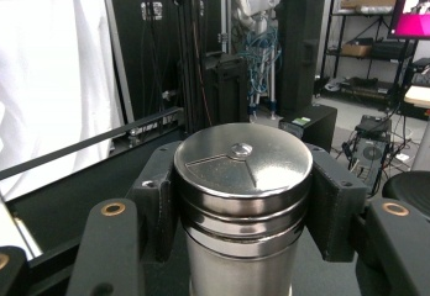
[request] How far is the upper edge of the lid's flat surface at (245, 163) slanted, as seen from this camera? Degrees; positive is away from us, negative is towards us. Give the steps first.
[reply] Normal (right, down, forward): [-0.02, -0.86, -0.51]
Result: 56
